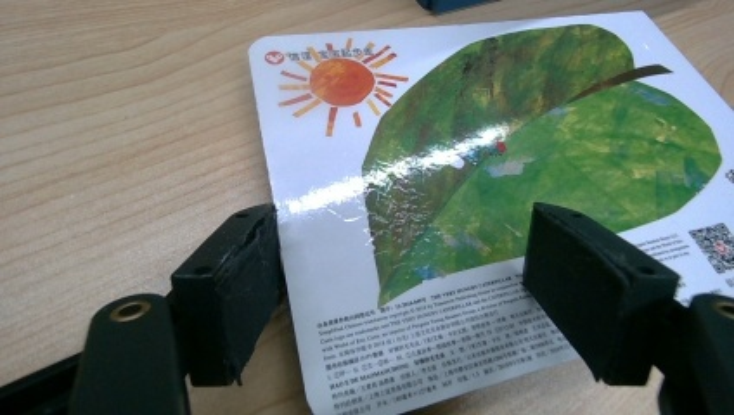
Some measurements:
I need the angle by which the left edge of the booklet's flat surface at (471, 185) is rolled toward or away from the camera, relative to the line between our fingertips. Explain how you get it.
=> Normal (right, down, forward): (0.12, -0.45, -0.89)
Line between the fingertips: (1.00, 0.00, 0.00)
Result: toward by 7°
